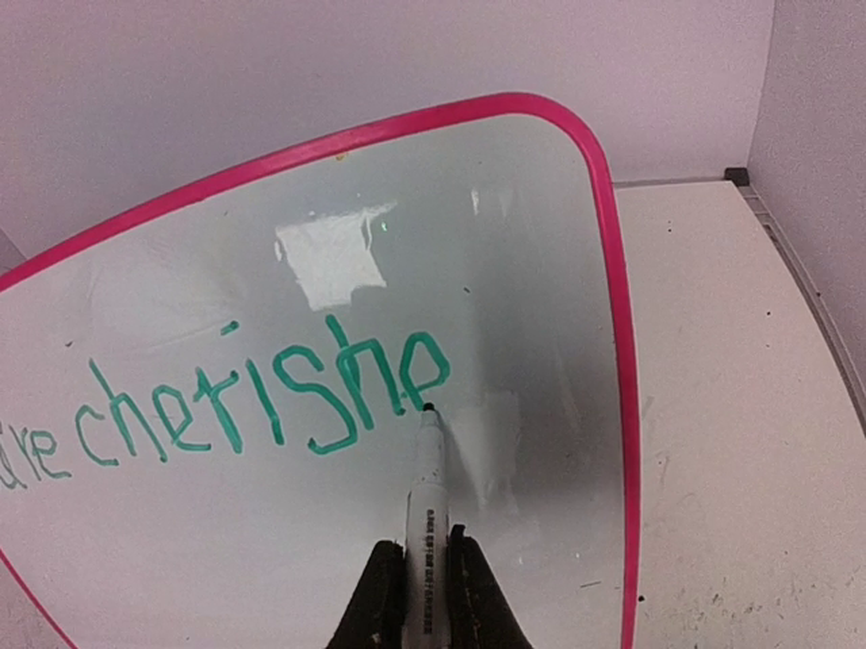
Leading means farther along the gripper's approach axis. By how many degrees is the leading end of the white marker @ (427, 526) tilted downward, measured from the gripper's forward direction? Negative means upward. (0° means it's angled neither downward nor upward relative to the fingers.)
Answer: 8
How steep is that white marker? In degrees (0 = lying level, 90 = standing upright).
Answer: 30 degrees
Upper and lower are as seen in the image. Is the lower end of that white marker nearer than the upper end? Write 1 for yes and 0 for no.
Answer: 1
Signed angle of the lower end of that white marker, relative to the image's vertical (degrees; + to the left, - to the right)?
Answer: 2
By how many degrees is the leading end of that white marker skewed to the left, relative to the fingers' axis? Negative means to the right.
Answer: -1
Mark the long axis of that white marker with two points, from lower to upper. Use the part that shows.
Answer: (423, 648) and (430, 403)
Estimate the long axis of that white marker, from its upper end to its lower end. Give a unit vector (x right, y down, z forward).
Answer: x=-0.01, y=0.32, z=-0.95
